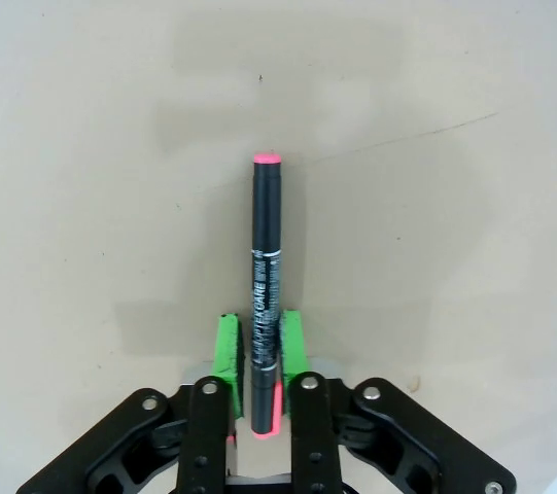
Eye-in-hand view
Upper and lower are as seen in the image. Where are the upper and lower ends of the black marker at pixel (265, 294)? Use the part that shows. (268, 154) and (262, 433)
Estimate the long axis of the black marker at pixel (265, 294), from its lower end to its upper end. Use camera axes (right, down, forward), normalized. [0.03, -0.96, -0.29]
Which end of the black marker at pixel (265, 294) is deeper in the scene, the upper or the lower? The lower end.
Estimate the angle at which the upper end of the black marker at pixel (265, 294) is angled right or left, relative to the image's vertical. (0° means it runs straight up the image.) Right by 1 deg.
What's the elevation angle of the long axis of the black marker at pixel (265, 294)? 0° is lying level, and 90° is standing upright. 6 deg.
